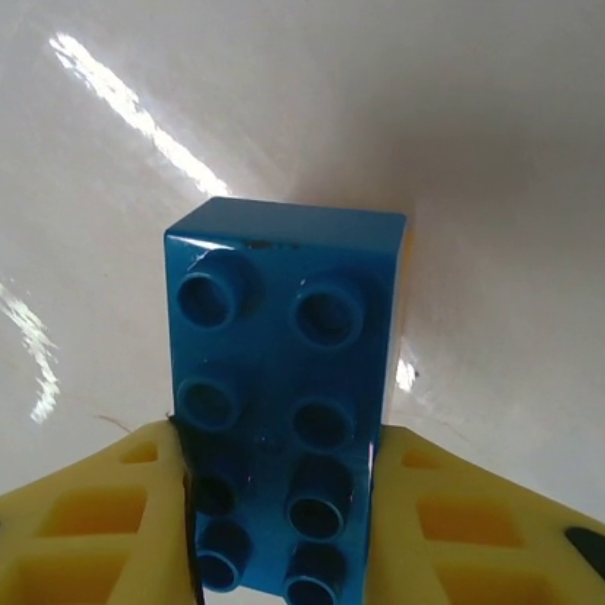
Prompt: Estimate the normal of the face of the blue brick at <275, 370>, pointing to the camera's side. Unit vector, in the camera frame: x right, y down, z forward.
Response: [-0.18, 0.37, -0.91]

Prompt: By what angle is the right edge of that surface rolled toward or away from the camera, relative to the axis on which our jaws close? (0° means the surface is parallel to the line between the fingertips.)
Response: 13° toward

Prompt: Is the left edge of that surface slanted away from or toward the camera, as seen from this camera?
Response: away

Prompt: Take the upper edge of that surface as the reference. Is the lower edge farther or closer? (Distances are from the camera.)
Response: farther

